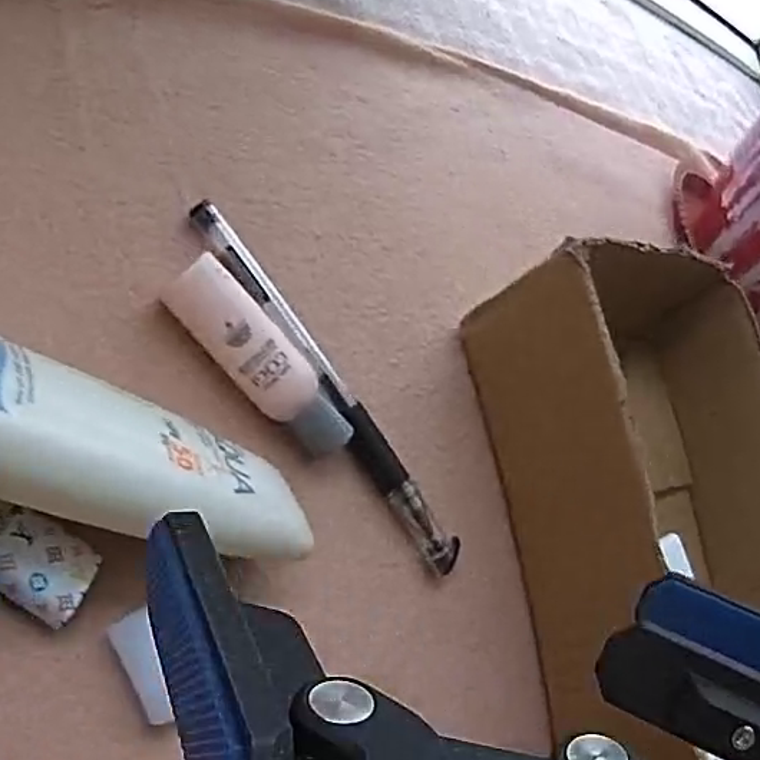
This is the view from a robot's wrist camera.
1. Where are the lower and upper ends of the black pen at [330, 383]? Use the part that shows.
[452, 570] and [199, 201]
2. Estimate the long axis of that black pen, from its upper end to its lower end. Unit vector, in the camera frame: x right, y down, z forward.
[0.57, 0.81, 0.12]
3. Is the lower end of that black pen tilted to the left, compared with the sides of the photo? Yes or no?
No.
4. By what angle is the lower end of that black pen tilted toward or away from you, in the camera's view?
Away by 5 deg.
